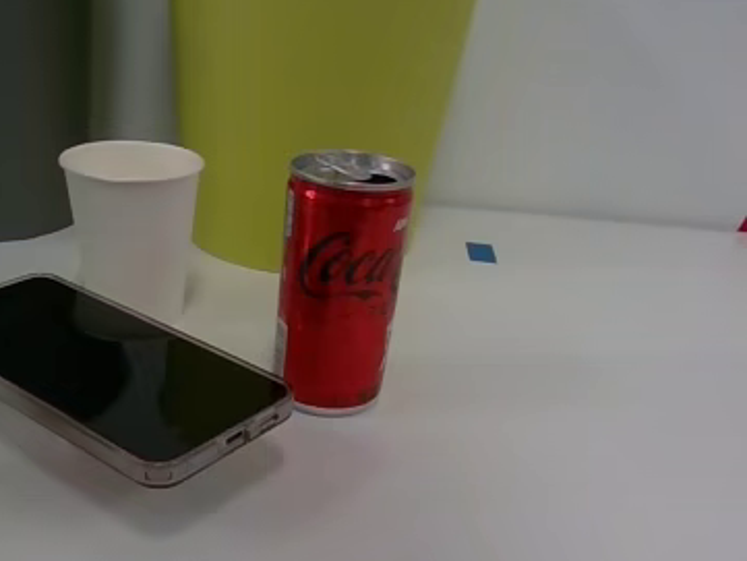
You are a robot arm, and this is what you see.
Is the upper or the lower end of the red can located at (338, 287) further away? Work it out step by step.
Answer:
Ends: upper (361, 152); lower (317, 412)
Axis, lower to upper (right, down, forward): x=0.17, y=-0.91, z=-0.38
Result: lower
